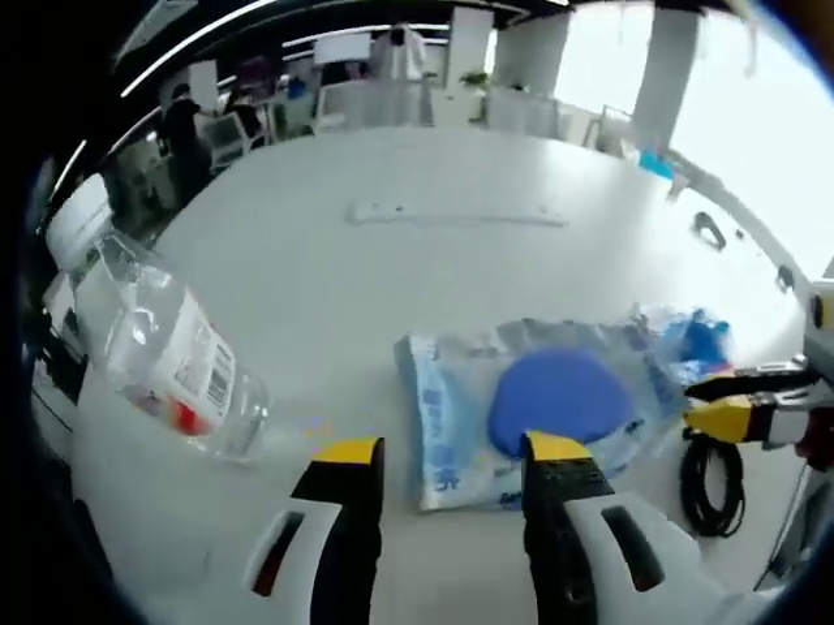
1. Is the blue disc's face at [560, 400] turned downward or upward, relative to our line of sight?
Up
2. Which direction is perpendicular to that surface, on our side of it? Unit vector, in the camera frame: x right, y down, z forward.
x=0.00, y=-0.61, z=-0.79
